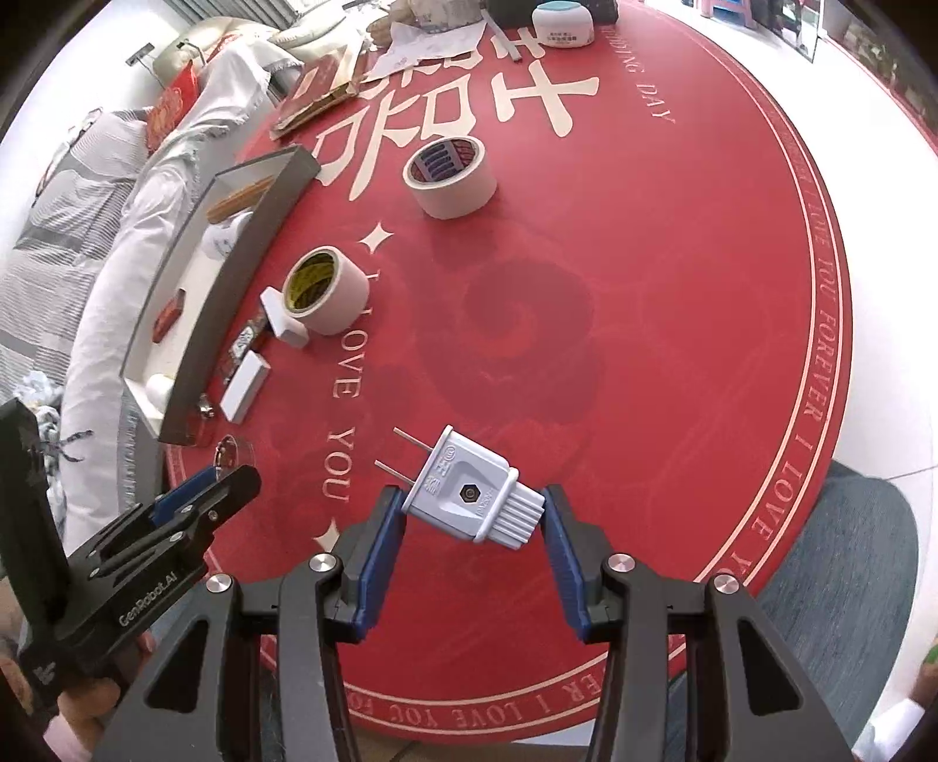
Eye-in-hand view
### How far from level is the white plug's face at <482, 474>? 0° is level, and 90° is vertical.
22°

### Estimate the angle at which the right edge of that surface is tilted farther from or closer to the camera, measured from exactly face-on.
farther by 6°

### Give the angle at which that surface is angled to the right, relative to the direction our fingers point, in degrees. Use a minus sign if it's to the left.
4

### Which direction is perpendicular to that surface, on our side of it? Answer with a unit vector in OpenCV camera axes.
[0.06, -0.22, -0.97]

